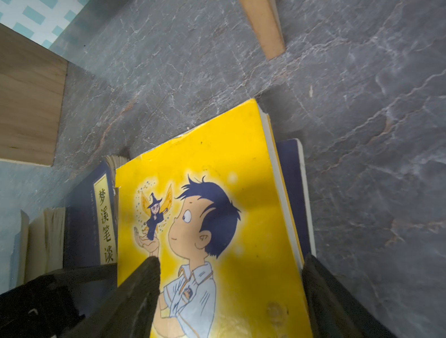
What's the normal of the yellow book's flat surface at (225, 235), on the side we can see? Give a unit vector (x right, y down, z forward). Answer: (-0.51, -0.14, -0.85)
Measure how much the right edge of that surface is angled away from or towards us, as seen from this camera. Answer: towards us by 31 degrees
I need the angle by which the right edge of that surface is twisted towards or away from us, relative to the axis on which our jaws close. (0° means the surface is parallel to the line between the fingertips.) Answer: towards us by 29 degrees
